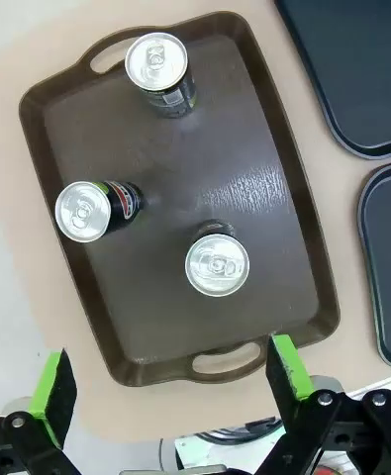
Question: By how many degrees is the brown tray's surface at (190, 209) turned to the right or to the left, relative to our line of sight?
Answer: To the left by 5°.

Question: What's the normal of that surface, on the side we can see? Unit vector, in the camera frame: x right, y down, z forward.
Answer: x=-0.07, y=0.15, z=-0.99

